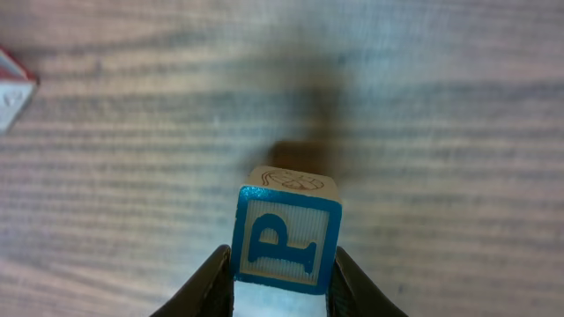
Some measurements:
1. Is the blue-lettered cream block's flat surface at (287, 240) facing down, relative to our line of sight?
yep
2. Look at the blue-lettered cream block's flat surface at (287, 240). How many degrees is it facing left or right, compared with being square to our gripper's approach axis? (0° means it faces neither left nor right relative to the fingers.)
4° left
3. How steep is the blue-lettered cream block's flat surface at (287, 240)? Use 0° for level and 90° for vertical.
8°
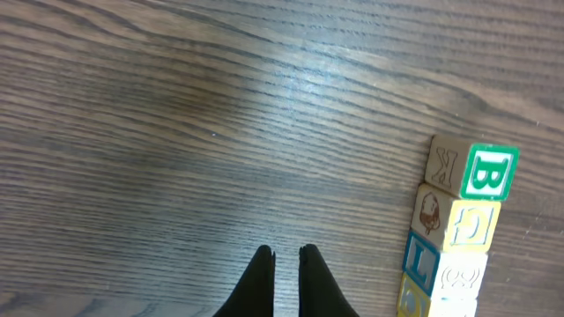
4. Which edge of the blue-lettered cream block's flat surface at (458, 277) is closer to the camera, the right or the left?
left
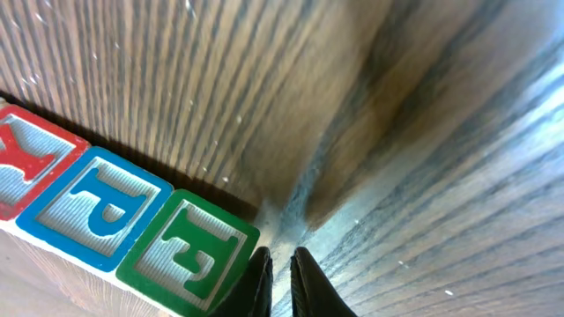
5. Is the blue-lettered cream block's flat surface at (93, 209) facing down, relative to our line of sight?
nope
